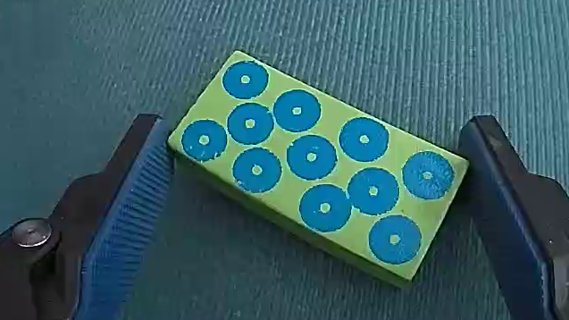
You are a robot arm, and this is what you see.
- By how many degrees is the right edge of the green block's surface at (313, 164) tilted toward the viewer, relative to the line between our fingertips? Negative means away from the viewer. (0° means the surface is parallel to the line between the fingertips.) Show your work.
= Normal (right, down, forward): [-0.16, -0.39, -0.91]
Line between the fingertips: [1.00, 0.01, -0.05]
Result: 7
